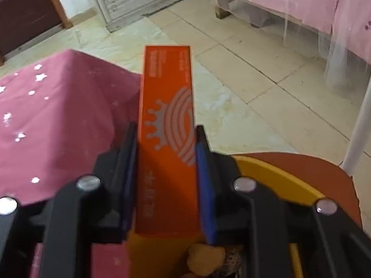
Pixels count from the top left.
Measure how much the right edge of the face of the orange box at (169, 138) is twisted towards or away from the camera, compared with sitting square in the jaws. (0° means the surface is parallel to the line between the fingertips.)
0 degrees

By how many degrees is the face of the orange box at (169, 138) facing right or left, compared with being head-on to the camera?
1 degree right

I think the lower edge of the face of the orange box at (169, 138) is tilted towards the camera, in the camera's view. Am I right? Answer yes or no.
yes

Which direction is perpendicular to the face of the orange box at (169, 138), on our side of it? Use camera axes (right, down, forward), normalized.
x=0.07, y=-0.39, z=-0.92

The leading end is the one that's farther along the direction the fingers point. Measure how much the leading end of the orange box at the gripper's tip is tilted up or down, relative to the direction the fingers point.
38 degrees up

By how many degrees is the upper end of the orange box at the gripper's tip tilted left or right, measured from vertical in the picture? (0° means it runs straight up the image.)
0 degrees

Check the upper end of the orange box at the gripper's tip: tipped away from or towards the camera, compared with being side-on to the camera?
away

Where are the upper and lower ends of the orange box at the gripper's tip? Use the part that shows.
(166, 45) and (166, 237)

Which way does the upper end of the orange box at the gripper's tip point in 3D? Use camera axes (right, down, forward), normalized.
x=-0.04, y=-0.92, z=0.39

